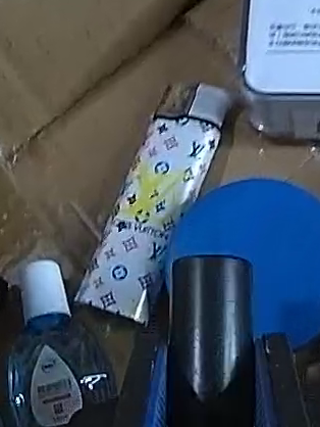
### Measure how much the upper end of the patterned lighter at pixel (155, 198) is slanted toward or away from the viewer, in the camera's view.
22 degrees away

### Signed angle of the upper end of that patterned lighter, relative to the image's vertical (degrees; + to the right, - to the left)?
24

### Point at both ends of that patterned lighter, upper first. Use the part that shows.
(207, 82) and (105, 315)

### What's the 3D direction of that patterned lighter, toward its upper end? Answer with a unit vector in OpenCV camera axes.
[0.37, -0.86, 0.34]

